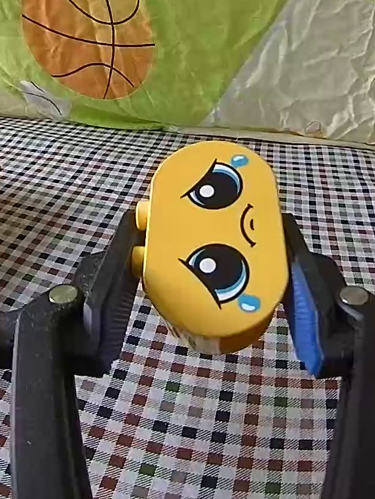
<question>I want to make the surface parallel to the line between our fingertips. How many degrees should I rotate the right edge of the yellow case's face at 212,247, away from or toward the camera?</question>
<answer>Turn it 3 degrees away from the camera</answer>
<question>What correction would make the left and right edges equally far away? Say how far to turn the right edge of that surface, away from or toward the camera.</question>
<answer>Turn it 2 degrees away from the camera</answer>
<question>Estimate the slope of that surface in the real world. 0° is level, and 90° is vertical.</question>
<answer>24 degrees</answer>
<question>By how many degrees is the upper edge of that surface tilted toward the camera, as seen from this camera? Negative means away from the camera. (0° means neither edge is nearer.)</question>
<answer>-25</answer>
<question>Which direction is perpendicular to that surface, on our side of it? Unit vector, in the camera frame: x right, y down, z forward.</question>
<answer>(-0.08, -0.42, -0.90)</answer>
